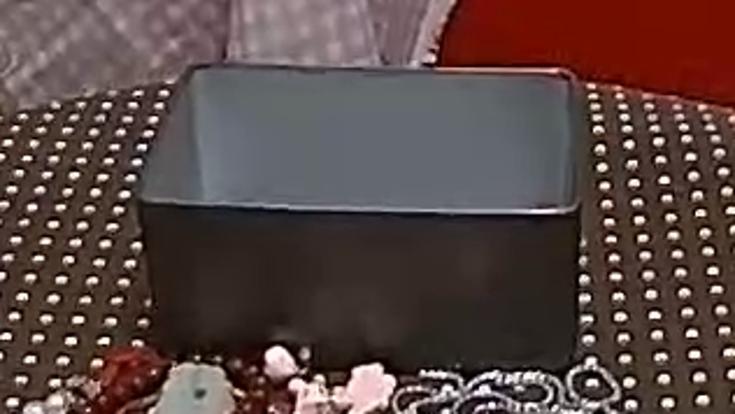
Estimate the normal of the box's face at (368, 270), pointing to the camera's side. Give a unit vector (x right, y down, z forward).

x=-0.08, y=0.55, z=-0.83

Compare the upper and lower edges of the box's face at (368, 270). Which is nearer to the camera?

the upper edge

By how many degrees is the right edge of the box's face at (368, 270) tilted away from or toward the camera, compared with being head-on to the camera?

5 degrees toward the camera

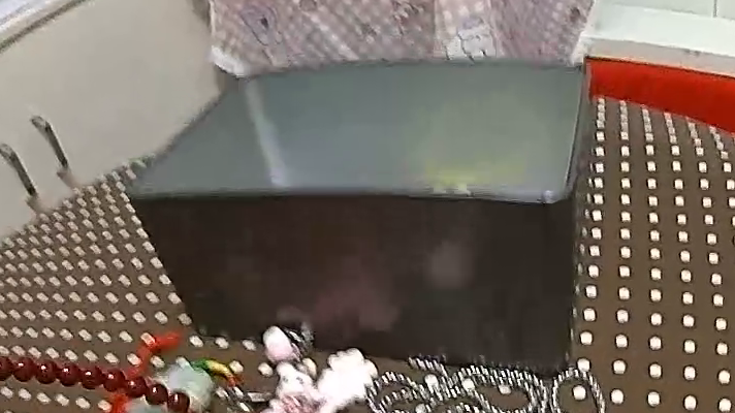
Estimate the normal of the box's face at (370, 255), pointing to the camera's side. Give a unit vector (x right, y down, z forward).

x=-0.31, y=0.56, z=-0.77

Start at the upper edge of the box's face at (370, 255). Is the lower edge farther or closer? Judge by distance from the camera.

farther

